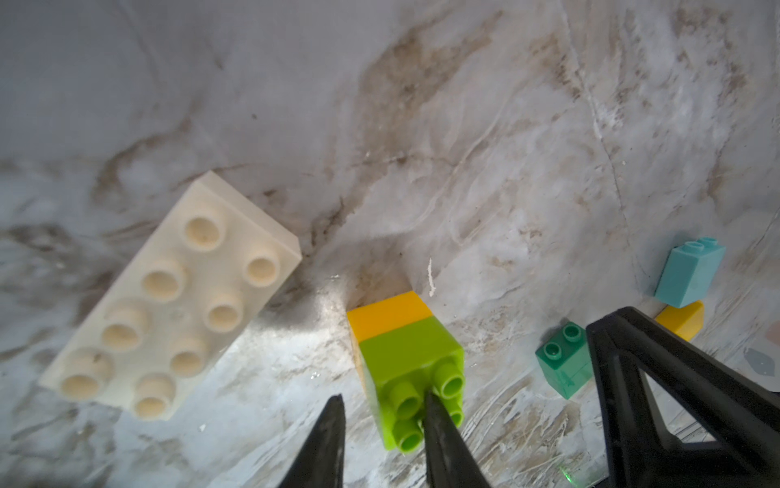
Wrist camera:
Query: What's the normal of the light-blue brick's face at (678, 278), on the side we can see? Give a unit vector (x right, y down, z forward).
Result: (-0.93, 0.22, -0.31)
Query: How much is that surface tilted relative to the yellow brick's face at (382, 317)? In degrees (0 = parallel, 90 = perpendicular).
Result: 89 degrees
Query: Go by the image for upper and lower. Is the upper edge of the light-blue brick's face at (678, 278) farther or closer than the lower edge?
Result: closer
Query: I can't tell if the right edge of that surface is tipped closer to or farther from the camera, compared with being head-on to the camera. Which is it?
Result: closer
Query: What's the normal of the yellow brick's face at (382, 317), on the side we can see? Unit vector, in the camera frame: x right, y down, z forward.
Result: (-0.08, -0.89, -0.44)
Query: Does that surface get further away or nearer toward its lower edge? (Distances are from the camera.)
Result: nearer
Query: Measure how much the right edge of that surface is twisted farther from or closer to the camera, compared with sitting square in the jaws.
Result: 5 degrees closer
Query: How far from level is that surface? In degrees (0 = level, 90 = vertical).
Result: 87 degrees
